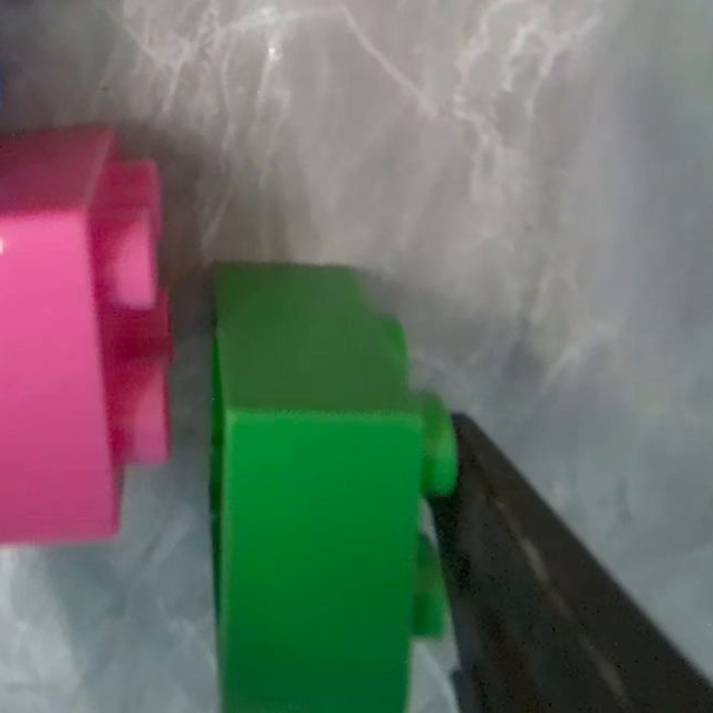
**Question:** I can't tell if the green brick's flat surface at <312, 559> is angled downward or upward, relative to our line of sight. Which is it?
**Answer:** downward

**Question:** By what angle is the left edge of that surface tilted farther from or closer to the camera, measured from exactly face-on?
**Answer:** 8° closer to the camera

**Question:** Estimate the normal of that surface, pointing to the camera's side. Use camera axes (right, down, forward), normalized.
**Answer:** (0.17, 0.50, -0.85)

